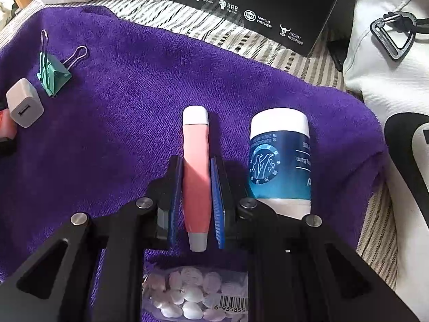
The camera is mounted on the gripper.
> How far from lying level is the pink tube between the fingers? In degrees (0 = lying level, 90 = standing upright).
2 deg
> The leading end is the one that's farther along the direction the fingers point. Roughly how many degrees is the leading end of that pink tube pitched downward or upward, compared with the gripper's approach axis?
Upward by 47 deg
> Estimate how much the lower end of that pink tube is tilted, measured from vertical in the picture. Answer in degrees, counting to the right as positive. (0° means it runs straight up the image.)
0
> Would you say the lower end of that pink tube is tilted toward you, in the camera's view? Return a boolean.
True
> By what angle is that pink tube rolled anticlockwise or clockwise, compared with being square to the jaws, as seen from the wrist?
Anticlockwise by 1 deg
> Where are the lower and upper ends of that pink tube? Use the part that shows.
x=197, y=251 and x=196, y=105
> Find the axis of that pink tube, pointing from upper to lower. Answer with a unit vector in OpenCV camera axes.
(0.04, 0.97, -0.23)
